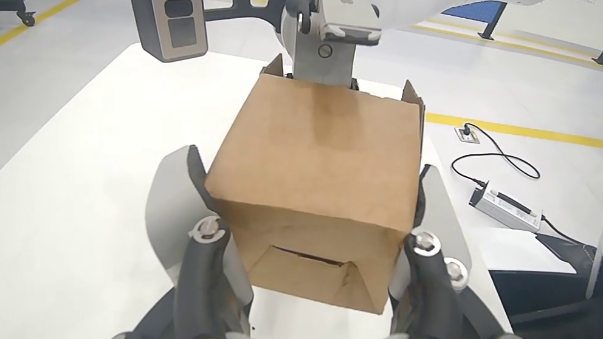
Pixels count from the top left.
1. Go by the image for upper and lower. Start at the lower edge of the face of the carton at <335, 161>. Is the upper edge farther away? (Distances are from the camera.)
yes
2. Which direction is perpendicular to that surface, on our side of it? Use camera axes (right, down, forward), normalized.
[0.01, -0.58, -0.82]
